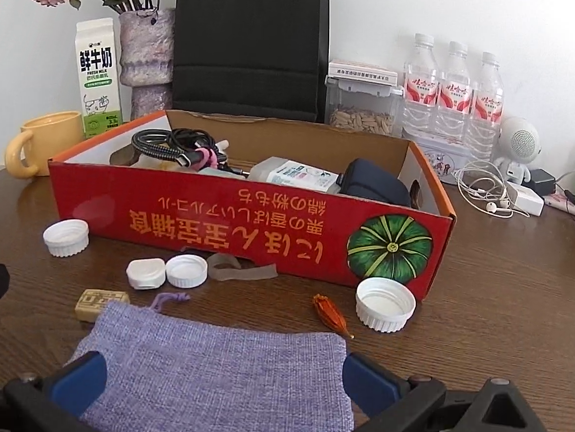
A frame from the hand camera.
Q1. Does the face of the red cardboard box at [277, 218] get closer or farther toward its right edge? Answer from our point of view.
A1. Closer

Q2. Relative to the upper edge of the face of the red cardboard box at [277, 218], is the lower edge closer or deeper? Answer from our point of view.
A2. Deeper

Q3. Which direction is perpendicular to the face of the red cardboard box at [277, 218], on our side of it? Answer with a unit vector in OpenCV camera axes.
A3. x=-0.19, y=0.46, z=-0.87

